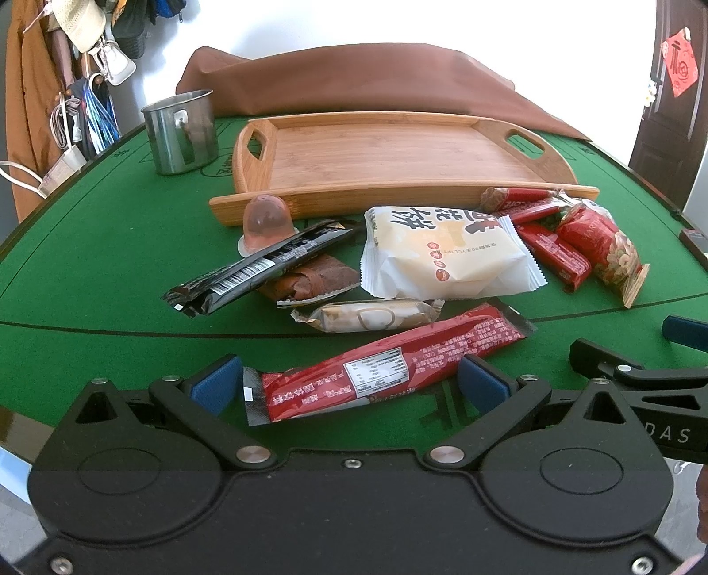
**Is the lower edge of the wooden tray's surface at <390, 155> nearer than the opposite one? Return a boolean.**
true

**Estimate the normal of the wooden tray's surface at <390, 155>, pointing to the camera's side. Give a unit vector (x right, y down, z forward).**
(0.01, -0.72, -0.69)

